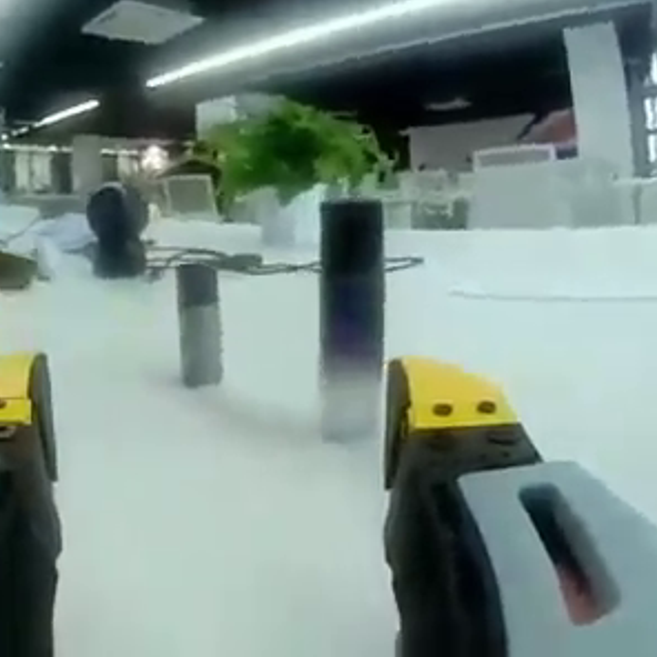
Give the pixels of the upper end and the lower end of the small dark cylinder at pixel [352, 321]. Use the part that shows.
[354, 200] and [345, 440]

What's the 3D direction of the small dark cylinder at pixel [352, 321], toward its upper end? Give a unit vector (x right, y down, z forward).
x=0.01, y=-0.96, z=-0.29

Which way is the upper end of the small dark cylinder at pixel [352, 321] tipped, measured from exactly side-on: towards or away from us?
Towards

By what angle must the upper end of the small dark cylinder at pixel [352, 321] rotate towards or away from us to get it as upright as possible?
Turn it 1 degree towards us

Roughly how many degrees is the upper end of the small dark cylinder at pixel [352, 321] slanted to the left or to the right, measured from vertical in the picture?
2 degrees right

